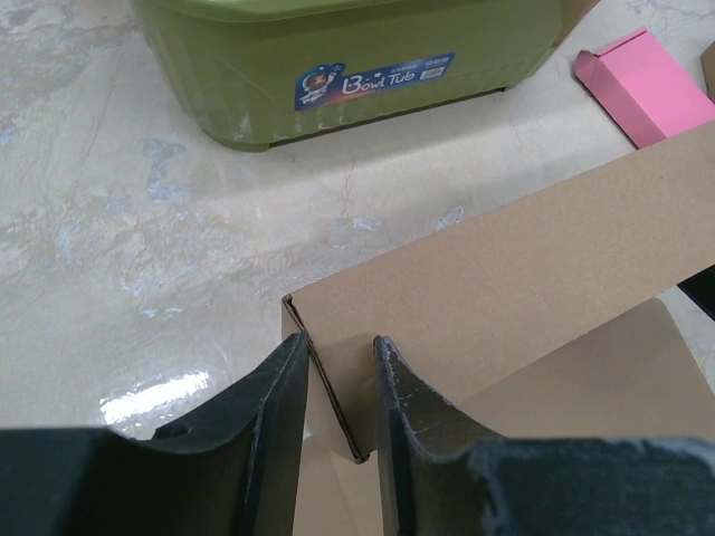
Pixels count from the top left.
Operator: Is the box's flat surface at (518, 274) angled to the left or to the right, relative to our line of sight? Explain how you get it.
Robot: Normal (right, down, forward): x=0.14, y=-0.35, z=-0.93
Result: Right.
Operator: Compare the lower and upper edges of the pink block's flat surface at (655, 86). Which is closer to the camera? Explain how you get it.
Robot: Normal (right, down, forward): x=0.15, y=-0.29, z=-0.95
Result: Lower.
